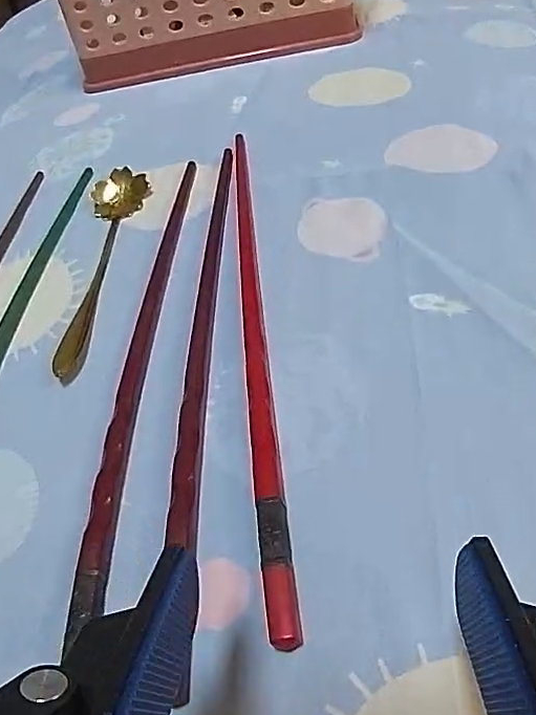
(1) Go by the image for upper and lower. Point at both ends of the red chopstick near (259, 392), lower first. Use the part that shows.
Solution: (286, 650) and (240, 134)
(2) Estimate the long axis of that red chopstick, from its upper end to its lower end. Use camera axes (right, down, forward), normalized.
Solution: x=0.07, y=0.72, z=-0.69
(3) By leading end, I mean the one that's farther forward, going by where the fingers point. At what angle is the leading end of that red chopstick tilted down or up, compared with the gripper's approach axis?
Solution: 35° up
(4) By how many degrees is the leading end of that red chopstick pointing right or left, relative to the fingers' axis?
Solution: 10° left
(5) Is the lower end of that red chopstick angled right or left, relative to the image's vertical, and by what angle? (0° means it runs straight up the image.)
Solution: 5° right
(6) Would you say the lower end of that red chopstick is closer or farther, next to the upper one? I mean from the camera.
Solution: closer
